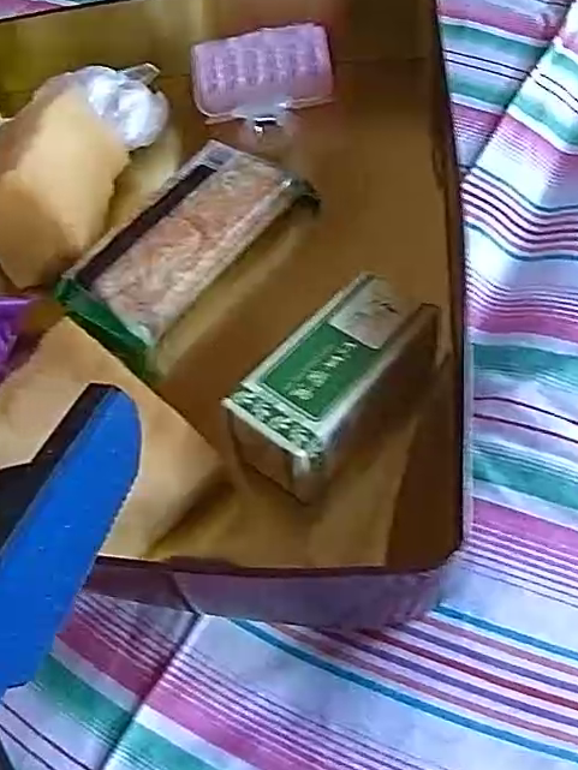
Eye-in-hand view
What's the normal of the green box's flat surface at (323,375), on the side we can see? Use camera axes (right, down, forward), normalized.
(-0.10, -0.57, -0.82)
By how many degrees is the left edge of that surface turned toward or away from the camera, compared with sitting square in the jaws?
0 deg
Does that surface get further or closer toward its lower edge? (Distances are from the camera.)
closer
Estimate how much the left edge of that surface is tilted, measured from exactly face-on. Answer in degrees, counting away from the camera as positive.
5
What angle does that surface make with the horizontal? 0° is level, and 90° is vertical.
5 deg
